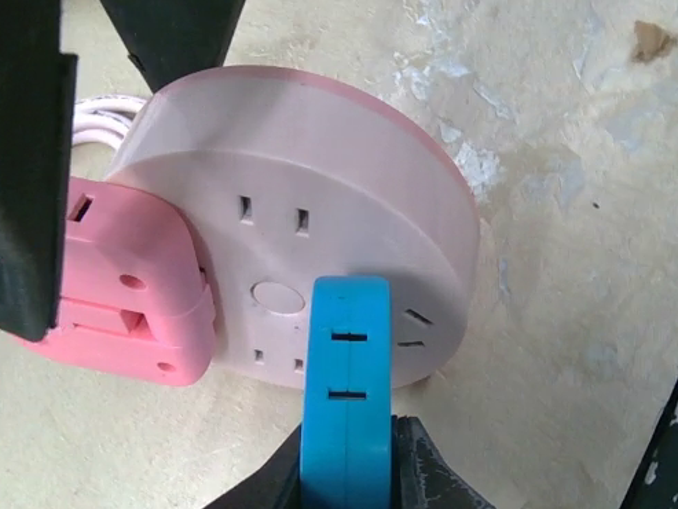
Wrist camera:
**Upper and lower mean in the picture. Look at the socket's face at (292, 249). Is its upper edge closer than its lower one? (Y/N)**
Y

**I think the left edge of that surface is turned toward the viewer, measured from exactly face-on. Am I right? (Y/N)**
N

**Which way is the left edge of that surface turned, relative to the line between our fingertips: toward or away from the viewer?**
Away from the viewer.

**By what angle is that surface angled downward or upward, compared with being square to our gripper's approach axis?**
Downward by 2°.

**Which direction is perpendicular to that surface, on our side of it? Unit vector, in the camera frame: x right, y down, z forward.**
x=-0.23, y=0.67, z=-0.70

